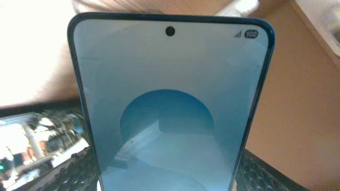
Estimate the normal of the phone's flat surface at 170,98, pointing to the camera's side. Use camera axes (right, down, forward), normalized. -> x=-0.04, y=0.43, z=-0.90
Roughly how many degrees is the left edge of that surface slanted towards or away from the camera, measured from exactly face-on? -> 3° away.
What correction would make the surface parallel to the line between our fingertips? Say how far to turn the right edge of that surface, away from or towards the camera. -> Turn it 2° away from the camera.
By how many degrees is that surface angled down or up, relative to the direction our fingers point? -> 1° up.
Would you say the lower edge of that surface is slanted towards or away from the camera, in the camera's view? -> Away.
